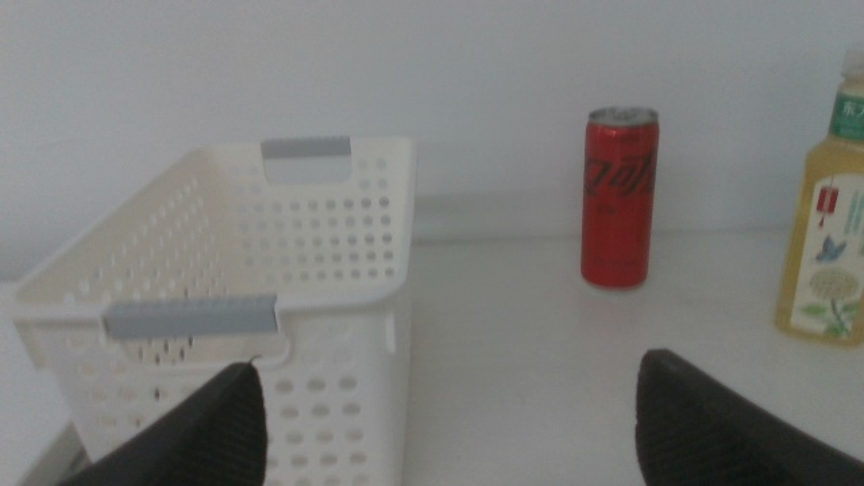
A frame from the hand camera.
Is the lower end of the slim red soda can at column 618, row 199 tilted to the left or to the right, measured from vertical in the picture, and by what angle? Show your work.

Ends: lower column 614, row 287; upper column 623, row 108
Result: 3° to the left

